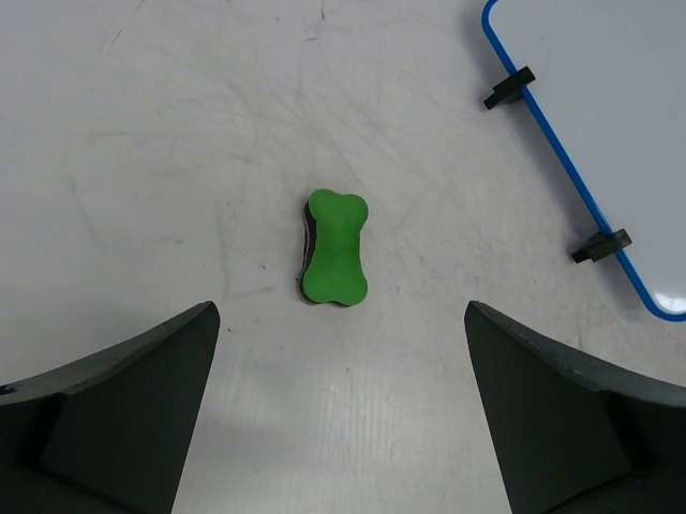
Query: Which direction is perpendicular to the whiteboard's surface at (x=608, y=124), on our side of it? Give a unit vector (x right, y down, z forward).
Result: (-0.27, 0.00, -0.96)
